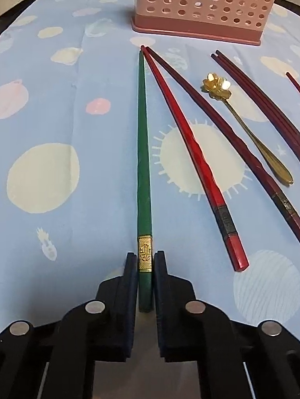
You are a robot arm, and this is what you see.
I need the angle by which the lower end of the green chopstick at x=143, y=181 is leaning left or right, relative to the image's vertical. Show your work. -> Ends: lower x=146, y=312; upper x=141, y=50
Result: Right by 1°.
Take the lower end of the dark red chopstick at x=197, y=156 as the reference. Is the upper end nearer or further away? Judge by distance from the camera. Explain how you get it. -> Ends: upper x=141, y=46; lower x=242, y=270
Axis, lower to upper (right, down, forward): [-0.25, -0.86, 0.44]
Result: Further away.
